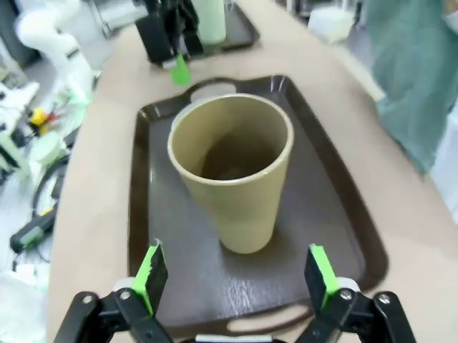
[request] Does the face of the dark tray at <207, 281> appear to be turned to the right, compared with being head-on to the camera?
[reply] nope
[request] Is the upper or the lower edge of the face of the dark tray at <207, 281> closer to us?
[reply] lower
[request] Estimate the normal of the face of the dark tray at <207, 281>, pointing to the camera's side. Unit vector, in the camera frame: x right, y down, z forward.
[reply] [-0.15, -0.59, -0.79]
